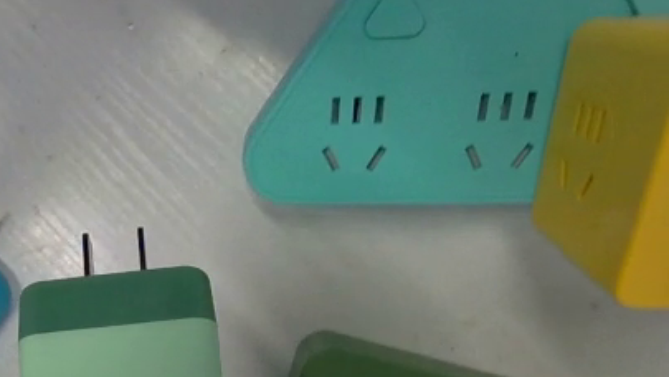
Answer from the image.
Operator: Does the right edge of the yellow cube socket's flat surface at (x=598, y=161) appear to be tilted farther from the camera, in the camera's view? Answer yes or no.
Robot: No
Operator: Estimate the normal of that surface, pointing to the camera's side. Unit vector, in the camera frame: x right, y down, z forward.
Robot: (-0.99, -0.03, -0.10)
